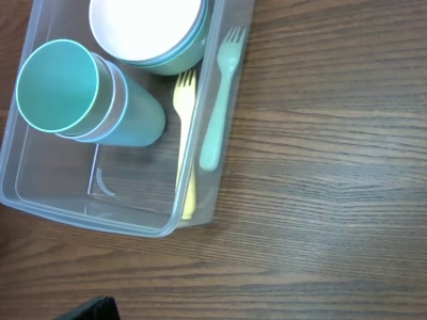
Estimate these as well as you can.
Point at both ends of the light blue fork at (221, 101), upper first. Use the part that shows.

(237, 25) and (207, 171)

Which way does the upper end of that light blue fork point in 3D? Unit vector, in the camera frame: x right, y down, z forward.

x=0.20, y=-0.98, z=0.09

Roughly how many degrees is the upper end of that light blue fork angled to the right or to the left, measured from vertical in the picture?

11° to the right.

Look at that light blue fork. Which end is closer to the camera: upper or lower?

The lower end.

